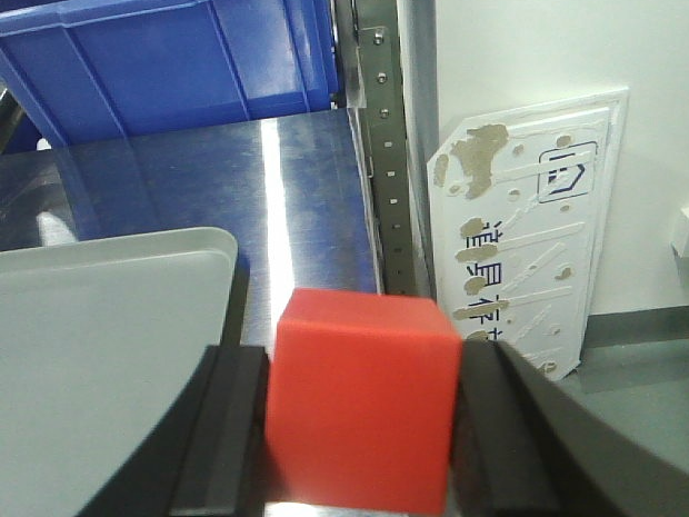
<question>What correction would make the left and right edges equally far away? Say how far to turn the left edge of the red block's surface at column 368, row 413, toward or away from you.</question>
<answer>Turn it 3 deg away from me.</answer>
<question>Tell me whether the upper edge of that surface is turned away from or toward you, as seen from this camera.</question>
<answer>Toward me.</answer>
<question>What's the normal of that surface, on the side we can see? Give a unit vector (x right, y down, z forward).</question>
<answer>[0.01, 0.17, -0.99]</answer>
